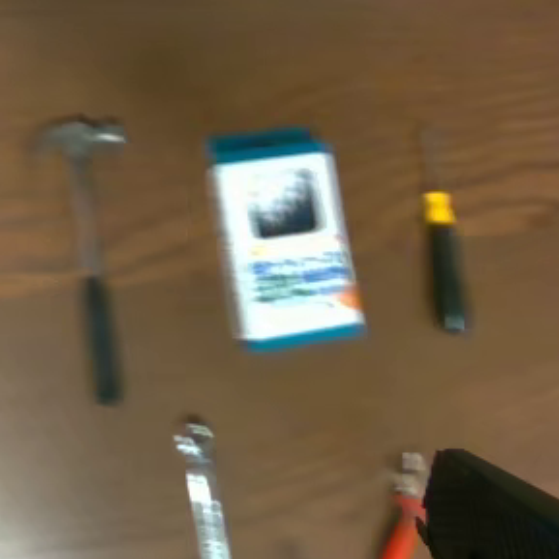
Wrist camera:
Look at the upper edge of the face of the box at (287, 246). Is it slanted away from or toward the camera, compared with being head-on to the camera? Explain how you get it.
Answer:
Normal (right, down, forward): x=0.35, y=-0.10, z=-0.93
Result: away from the camera
